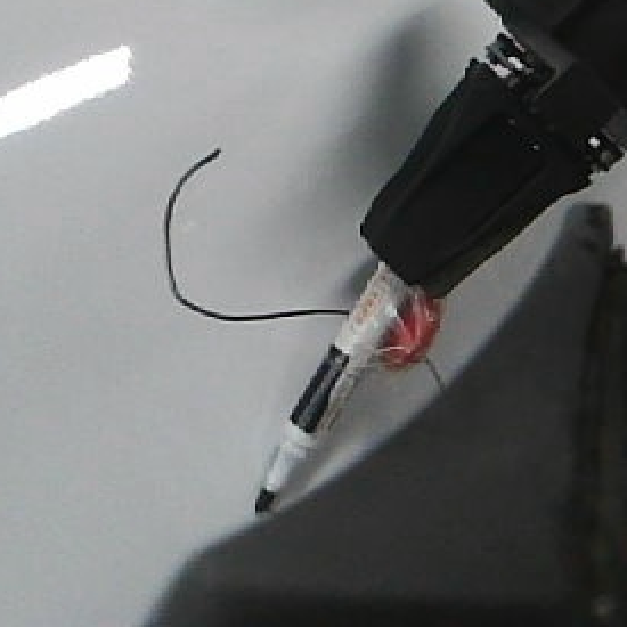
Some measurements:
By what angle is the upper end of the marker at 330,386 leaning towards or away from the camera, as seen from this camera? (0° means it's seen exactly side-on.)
25° towards the camera

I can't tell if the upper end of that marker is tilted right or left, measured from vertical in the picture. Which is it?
right

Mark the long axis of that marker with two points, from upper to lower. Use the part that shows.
398,273 and 255,511

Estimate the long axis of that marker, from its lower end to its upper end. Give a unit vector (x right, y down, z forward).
(0.46, -0.80, -0.38)

